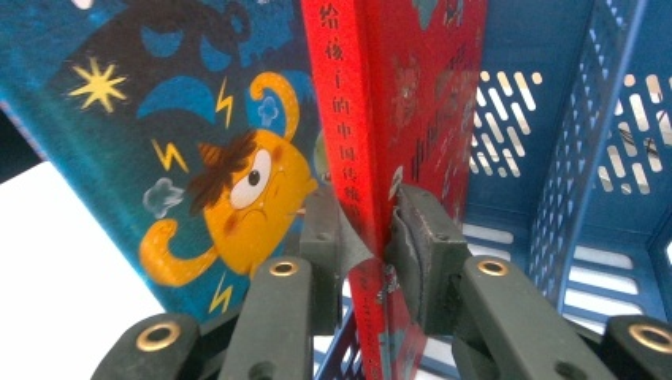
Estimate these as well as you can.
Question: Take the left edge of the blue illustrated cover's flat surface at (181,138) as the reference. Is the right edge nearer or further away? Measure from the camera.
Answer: Further away.

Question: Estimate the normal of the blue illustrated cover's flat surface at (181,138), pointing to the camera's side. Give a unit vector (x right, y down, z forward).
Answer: [0.84, 0.16, -0.53]

